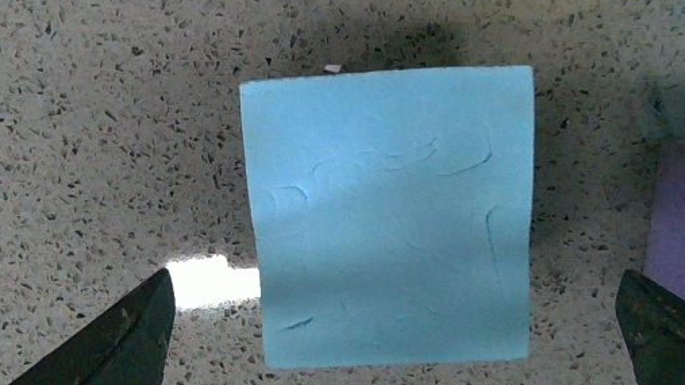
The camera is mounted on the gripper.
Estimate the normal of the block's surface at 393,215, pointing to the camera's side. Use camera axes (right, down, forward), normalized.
x=-0.03, y=0.16, z=-0.99
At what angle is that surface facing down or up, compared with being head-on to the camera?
12° down
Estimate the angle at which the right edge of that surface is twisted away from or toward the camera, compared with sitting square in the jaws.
2° toward
